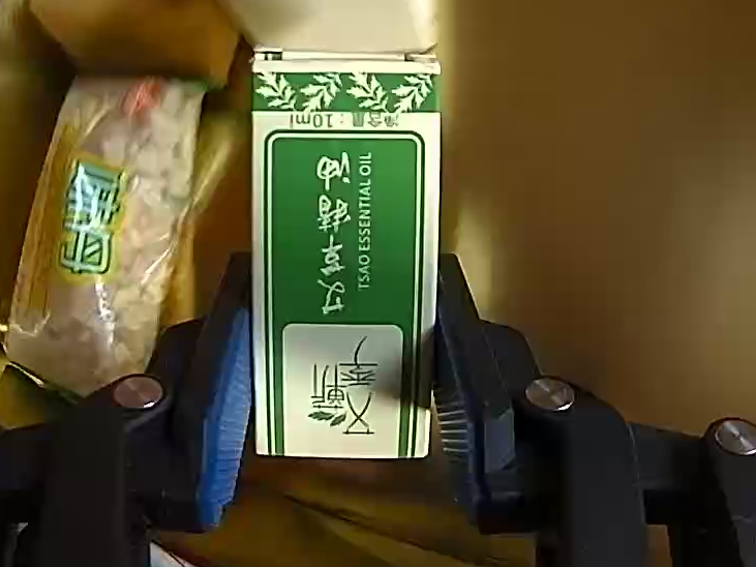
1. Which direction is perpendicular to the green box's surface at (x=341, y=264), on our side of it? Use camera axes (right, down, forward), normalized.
[0.03, 0.24, -0.97]
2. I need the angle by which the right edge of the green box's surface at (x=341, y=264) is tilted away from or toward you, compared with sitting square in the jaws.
toward me by 2 deg
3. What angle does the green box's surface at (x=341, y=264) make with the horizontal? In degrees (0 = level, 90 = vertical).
26 deg
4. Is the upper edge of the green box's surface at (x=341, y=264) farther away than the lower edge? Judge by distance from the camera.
no
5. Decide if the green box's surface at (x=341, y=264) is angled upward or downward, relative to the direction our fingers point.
upward
